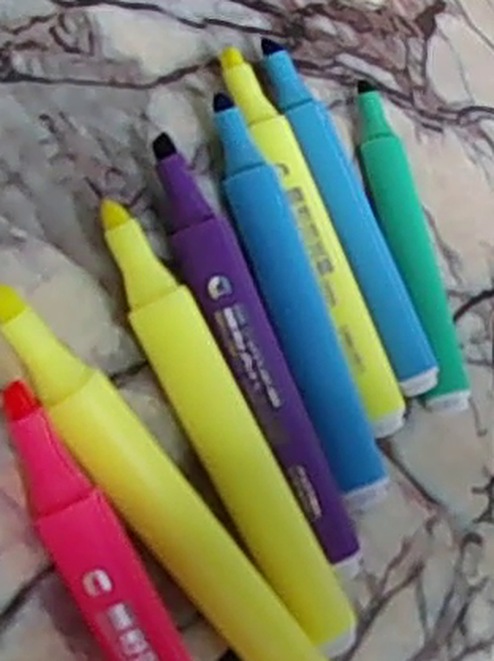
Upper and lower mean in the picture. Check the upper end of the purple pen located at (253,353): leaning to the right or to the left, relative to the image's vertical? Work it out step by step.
Ends: upper (156,137); lower (350,573)
Result: to the left

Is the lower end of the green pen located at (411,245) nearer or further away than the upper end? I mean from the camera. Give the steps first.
Ends: lower (464,407); upper (357,86)
Axis, upper to lower (right, down, forward): (0.27, 0.93, -0.26)
Result: nearer

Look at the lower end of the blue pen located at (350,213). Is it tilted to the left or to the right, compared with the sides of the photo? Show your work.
Ends: lower (429,390); upper (270,40)
Result: to the right

